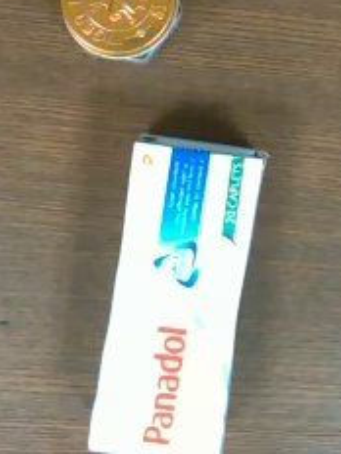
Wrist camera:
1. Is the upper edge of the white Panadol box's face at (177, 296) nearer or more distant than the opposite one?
nearer
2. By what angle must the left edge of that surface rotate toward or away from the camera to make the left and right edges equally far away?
turn it away from the camera by 4°
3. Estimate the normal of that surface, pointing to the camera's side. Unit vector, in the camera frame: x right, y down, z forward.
x=0.05, y=0.22, z=-0.98
